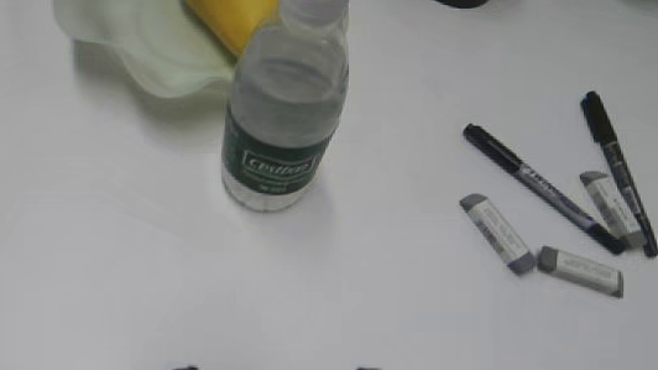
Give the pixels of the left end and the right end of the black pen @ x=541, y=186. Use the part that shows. x=466, y=126 and x=621, y=251
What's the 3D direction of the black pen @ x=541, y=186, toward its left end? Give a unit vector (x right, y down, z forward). x=-0.74, y=-0.65, z=0.17
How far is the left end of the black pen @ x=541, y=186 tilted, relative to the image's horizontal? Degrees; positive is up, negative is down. 39
